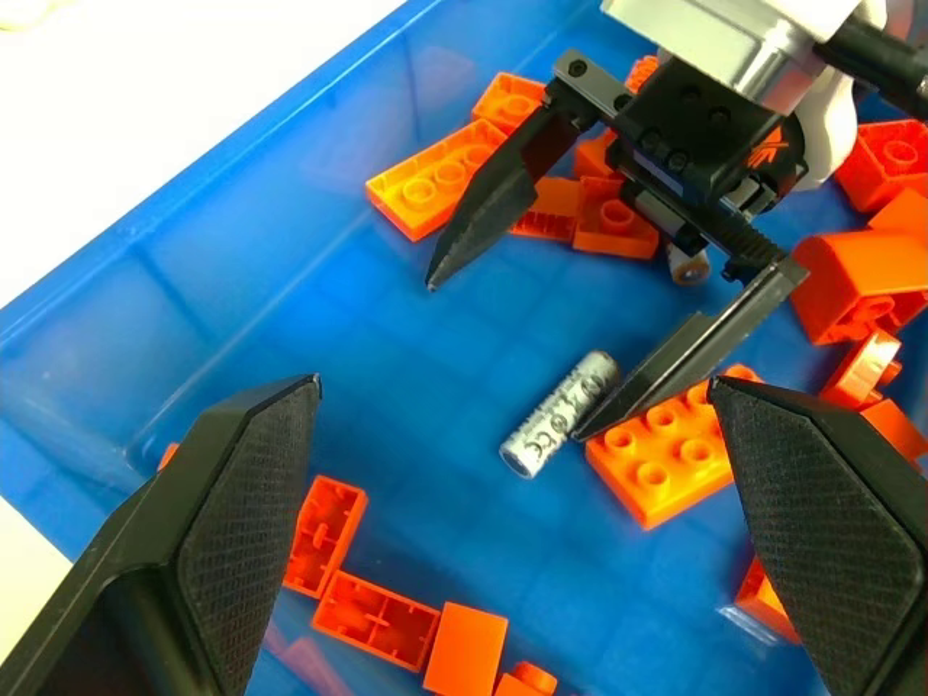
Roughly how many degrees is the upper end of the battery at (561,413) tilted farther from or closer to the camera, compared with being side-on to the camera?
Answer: 23 degrees farther.
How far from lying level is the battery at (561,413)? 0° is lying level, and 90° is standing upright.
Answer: 0 degrees.
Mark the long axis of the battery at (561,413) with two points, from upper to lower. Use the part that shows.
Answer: (611,357) and (512,468)
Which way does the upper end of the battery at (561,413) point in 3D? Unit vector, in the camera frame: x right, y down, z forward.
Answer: (0.67, -0.65, 0.35)
